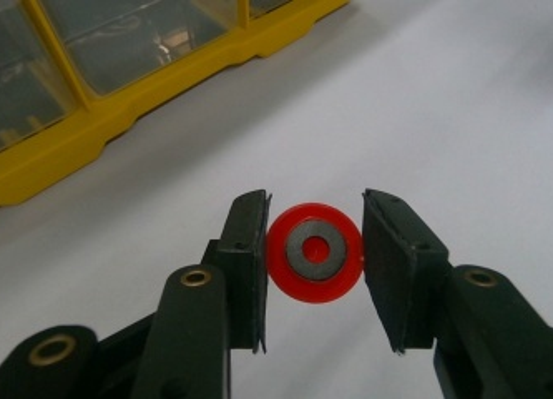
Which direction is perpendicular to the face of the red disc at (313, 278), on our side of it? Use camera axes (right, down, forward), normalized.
x=-0.10, y=0.07, z=-0.99

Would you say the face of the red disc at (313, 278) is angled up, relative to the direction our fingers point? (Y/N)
Y

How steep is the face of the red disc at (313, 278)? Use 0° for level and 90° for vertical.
37°

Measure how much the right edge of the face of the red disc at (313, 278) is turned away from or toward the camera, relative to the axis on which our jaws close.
5° toward

